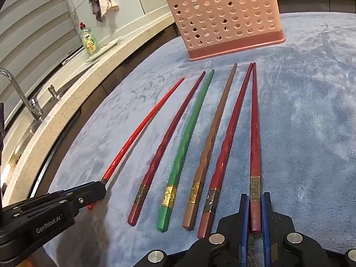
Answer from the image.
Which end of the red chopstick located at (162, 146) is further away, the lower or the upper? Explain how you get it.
Ends: upper (205, 71); lower (130, 225)
Axis, lower to upper (right, down, forward): [0.36, -0.73, 0.59]
Result: the upper end
